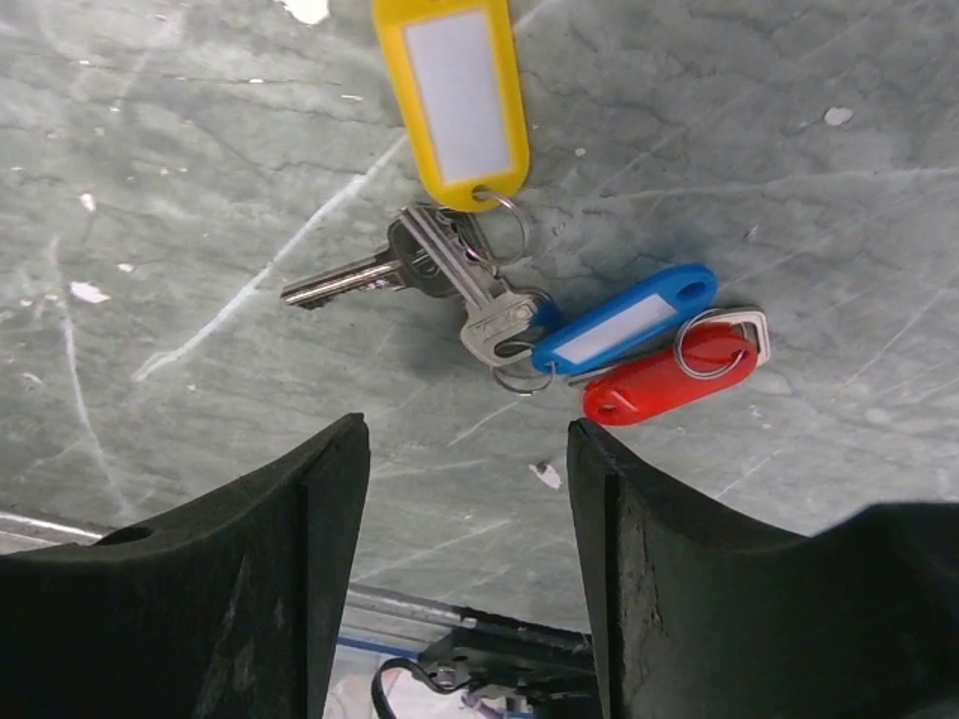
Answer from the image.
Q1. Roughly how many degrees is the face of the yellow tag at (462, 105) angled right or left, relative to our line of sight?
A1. 3 degrees right

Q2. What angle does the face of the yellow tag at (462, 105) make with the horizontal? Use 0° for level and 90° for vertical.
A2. 7 degrees

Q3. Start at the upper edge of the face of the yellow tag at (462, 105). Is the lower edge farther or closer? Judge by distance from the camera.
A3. farther

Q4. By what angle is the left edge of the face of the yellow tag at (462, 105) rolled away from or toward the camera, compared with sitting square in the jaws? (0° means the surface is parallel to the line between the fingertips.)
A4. 5 degrees toward the camera

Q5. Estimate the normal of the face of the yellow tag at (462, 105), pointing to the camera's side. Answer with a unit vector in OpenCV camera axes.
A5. (0.07, 0.70, -0.71)

